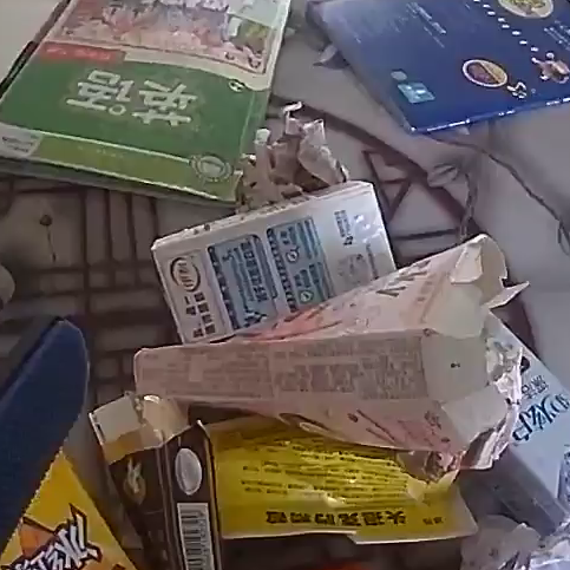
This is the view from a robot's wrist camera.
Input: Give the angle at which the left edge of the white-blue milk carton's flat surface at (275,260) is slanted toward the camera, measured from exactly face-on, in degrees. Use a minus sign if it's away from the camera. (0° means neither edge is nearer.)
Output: 6
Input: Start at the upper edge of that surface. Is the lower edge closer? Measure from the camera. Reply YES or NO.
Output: NO
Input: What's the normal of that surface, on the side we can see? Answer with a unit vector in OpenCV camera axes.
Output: (0.12, 0.17, -0.98)
